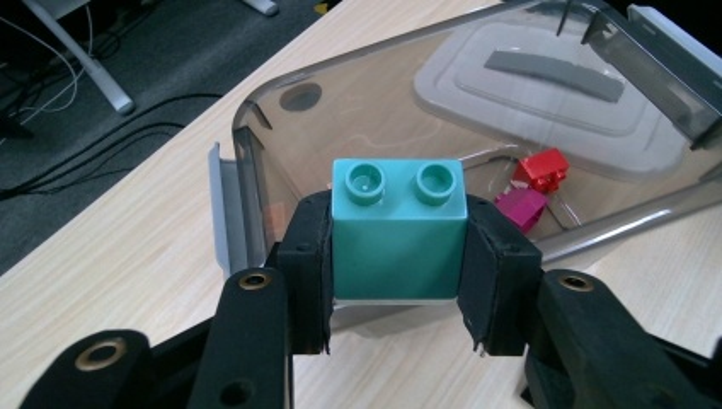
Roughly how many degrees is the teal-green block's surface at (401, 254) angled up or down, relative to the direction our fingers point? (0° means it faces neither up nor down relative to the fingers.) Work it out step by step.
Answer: Normal (right, down, forward): [-0.03, 0.31, -0.95]
Fingers: [0.00, -0.30, 0.95]
Result: down by 1 degree
